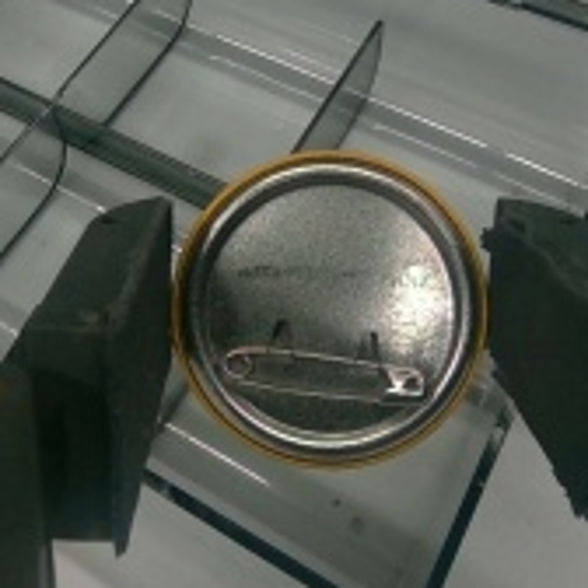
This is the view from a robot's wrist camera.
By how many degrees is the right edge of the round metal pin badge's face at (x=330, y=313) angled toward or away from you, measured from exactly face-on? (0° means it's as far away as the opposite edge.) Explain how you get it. Normal (right, down, forward): [-0.07, -0.02, -1.00]
Result: 1° toward.
